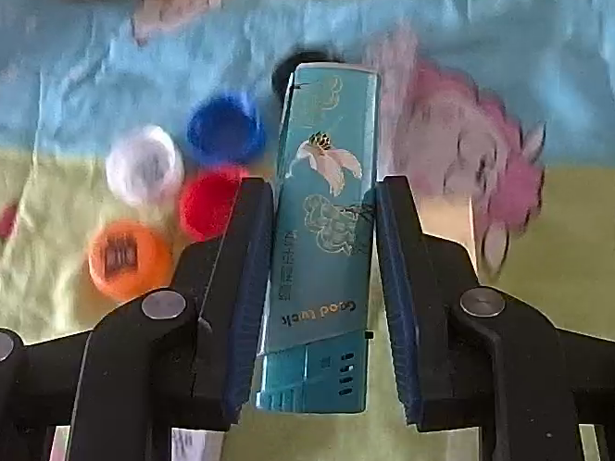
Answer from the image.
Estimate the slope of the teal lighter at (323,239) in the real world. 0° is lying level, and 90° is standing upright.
10°

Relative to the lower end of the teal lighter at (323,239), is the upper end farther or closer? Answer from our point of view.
farther

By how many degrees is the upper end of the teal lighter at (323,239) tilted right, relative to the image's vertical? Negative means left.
5

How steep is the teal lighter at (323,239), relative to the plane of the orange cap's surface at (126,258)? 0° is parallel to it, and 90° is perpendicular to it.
9°

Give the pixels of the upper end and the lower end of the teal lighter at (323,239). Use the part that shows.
(337,63) and (307,413)

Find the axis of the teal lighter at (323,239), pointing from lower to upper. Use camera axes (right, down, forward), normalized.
[0.09, -0.98, 0.19]

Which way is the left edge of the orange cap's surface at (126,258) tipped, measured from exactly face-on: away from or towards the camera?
away

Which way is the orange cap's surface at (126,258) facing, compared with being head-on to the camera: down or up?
up

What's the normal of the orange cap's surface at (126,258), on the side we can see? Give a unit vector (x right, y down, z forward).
[-0.20, -0.36, -0.91]

